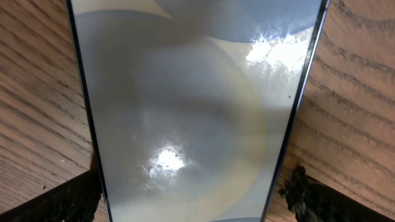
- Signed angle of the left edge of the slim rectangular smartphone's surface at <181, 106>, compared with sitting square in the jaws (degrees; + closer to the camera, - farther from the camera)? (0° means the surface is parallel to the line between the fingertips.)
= 0
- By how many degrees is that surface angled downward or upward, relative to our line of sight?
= 23° down
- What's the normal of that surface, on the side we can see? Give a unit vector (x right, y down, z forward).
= (0.00, 0.41, -0.91)
